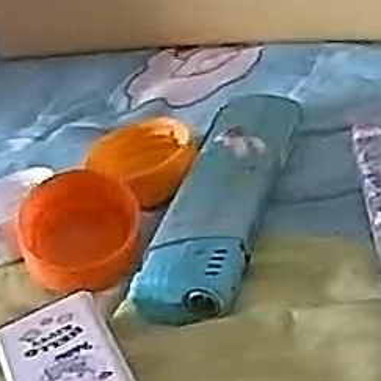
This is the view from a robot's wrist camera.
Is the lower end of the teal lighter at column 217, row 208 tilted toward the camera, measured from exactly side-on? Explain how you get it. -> Ends: lower column 161, row 327; upper column 277, row 92
Axis, upper to lower (right, down, forward): x=-0.31, y=0.59, z=-0.75
Result: yes
